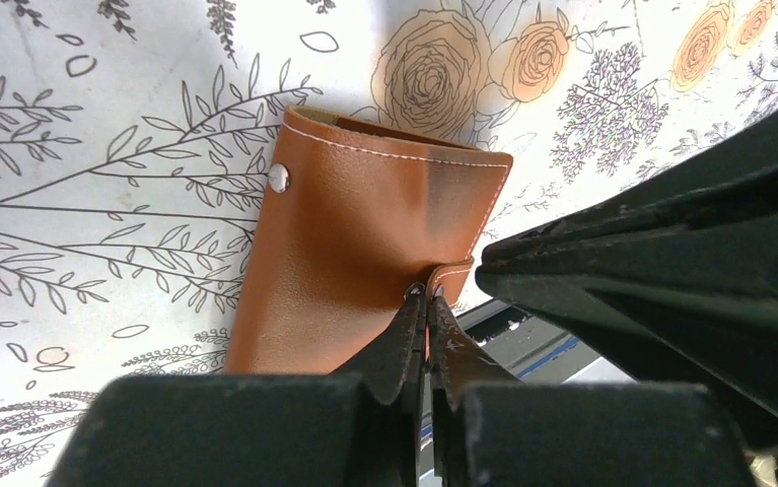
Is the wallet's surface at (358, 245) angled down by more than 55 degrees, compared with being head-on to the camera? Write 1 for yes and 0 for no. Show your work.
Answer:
Normal (right, down, forward): x=0.42, y=0.56, z=-0.71
Result: 0
